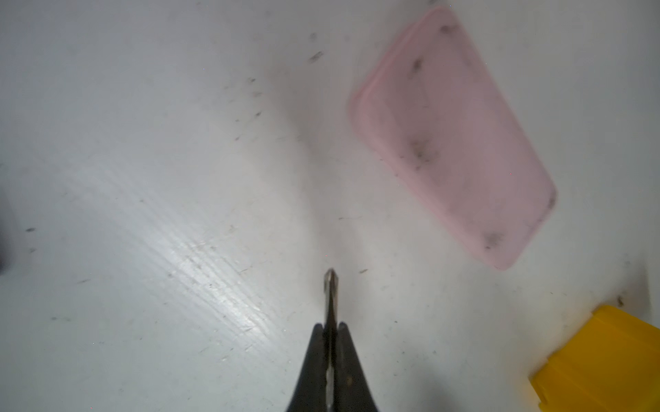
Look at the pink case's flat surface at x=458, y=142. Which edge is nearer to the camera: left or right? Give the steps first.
Normal (right, down, forward): [0.29, 0.25, -0.92]
Result: the left edge
